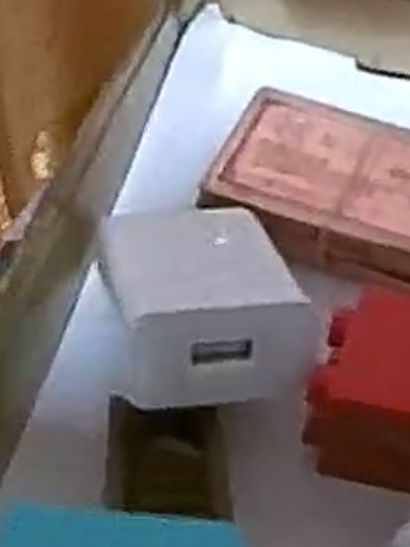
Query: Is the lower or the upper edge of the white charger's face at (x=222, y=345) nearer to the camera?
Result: Upper
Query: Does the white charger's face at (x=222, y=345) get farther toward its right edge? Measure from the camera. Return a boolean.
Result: True
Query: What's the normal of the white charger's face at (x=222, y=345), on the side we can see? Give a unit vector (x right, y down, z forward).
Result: x=0.20, y=0.39, z=-0.90
